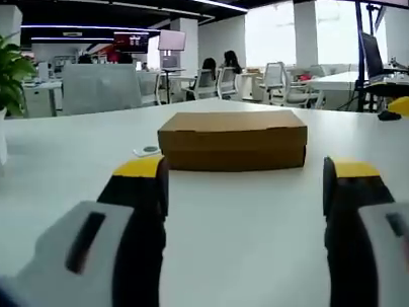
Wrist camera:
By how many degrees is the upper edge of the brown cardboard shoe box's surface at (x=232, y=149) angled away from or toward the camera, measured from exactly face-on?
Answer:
27° toward the camera
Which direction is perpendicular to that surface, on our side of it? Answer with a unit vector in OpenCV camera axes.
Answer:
(-0.16, 0.47, -0.87)
